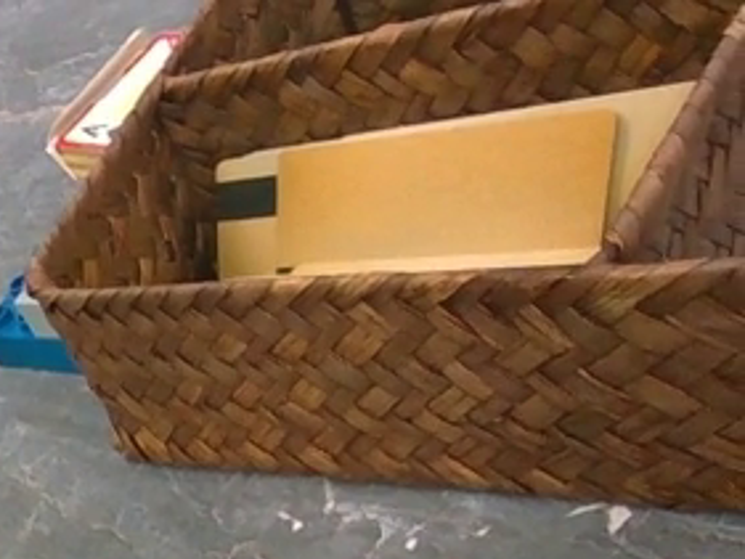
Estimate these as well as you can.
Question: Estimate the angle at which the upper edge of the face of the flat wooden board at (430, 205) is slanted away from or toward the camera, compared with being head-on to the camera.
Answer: 6° toward

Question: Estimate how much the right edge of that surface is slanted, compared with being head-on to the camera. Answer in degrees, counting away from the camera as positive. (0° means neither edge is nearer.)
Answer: -25

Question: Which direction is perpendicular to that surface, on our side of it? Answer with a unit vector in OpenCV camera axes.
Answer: (-0.45, 0.13, -0.89)

